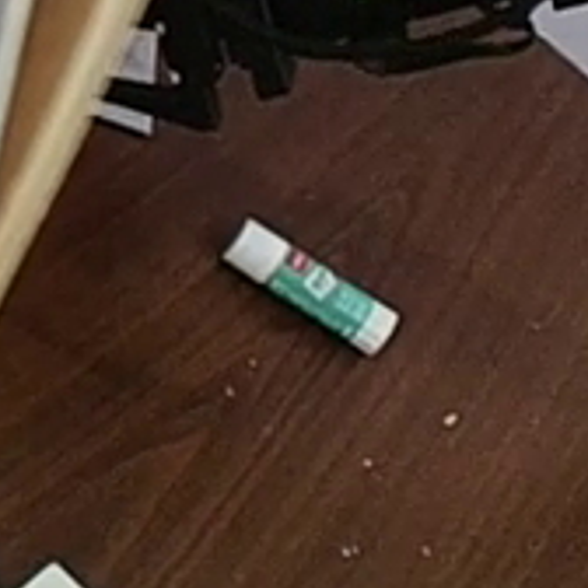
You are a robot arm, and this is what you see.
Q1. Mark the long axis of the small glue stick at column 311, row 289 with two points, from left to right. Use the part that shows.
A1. column 234, row 238 and column 388, row 339

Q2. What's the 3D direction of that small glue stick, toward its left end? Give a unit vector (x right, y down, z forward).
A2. (-0.82, -0.55, -0.17)

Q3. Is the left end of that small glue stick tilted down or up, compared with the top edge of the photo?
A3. up

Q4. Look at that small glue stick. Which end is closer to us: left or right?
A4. left

